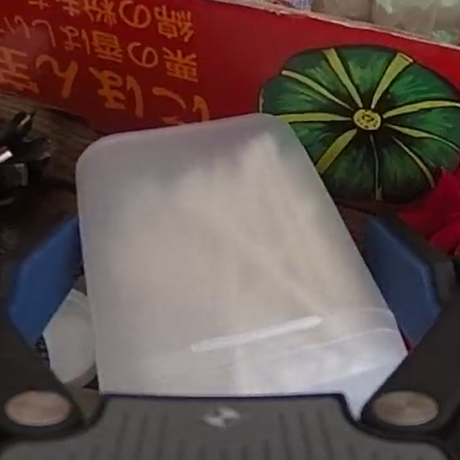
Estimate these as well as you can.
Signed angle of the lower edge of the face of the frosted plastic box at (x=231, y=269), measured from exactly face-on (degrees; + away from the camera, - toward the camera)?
-35

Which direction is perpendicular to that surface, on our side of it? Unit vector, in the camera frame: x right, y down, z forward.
[-0.07, -0.63, -0.77]

